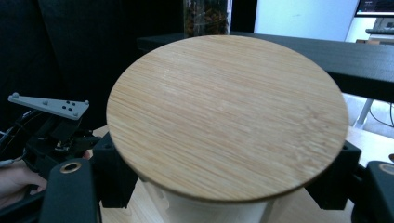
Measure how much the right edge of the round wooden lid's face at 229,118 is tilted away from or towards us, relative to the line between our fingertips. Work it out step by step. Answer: Normal (right, down, forward): (-0.04, -0.69, -0.73)
Line between the fingertips: (1.00, 0.01, 0.01)
Result: 3 degrees towards
